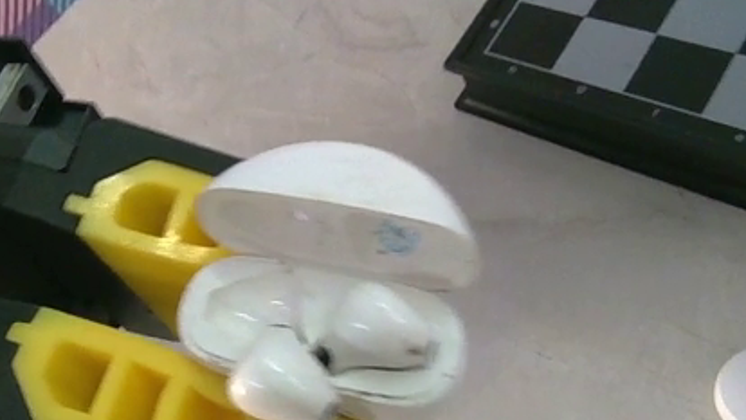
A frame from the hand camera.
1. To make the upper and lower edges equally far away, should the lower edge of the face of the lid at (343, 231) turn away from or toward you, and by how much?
turn it toward me by 49°
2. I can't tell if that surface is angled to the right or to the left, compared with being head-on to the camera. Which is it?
left
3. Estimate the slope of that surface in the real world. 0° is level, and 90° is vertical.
74°
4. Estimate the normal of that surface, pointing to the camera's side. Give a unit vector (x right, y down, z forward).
(-0.23, 0.72, -0.66)
